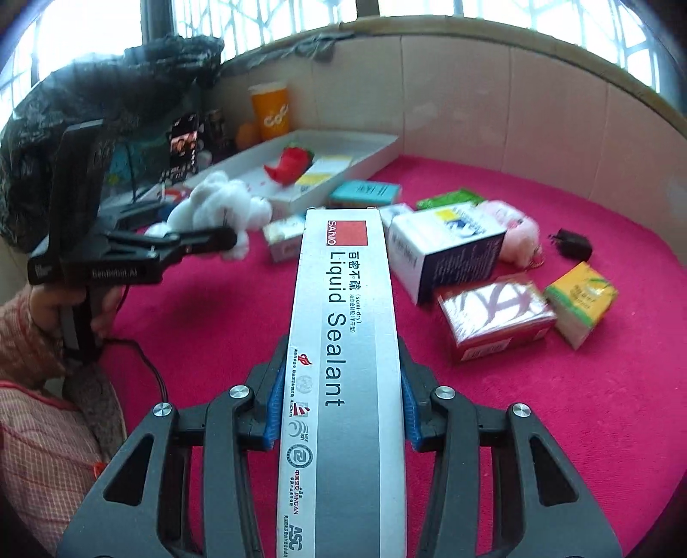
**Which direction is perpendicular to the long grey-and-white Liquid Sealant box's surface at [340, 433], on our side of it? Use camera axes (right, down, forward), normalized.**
[-0.01, -0.65, -0.76]

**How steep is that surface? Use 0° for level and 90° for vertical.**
8°.

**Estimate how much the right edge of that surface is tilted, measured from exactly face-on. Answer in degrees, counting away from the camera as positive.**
-1

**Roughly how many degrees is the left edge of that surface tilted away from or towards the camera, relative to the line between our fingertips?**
Away by 1°.

